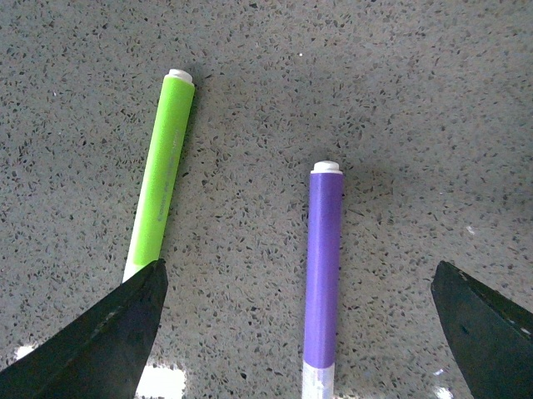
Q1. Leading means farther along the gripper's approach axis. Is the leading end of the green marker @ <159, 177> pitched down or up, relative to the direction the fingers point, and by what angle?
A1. 60° up

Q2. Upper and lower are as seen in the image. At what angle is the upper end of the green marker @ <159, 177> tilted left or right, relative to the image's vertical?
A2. 12° right

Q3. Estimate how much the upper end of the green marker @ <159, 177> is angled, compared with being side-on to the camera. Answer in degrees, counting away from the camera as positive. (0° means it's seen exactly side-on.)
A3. 1

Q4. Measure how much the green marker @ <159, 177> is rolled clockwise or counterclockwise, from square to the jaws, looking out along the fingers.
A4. 12° clockwise

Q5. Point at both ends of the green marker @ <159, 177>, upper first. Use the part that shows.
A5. <182, 70> and <137, 283>

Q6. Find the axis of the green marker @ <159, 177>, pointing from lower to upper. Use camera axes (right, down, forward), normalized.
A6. x=0.20, y=-0.98, z=0.02

